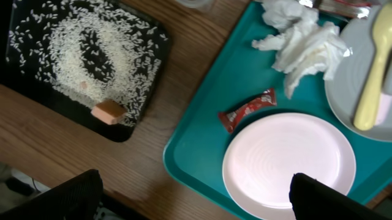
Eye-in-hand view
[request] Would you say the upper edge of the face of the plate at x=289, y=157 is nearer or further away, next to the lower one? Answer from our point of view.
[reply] nearer
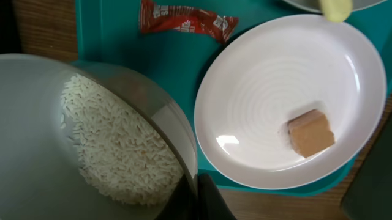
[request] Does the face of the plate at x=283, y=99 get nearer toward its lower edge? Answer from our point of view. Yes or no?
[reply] no
